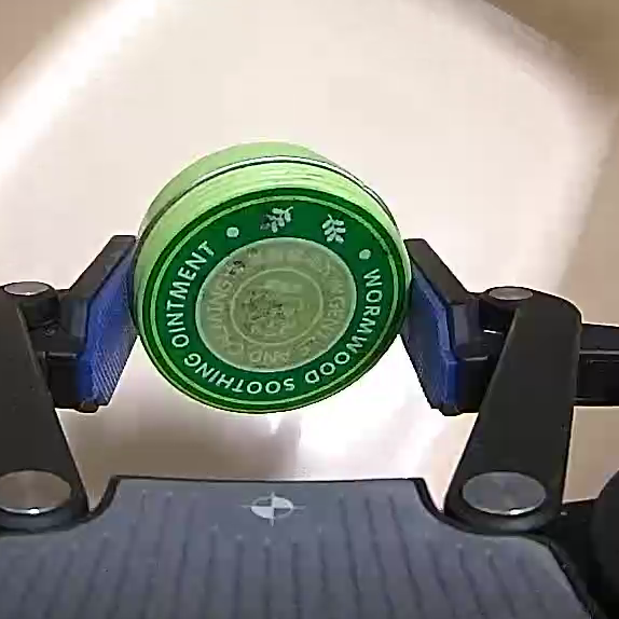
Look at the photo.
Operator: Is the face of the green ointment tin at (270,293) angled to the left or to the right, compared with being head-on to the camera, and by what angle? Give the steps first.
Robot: Normal (right, down, forward): (0.17, 0.59, -0.79)
Result: Right by 9 degrees
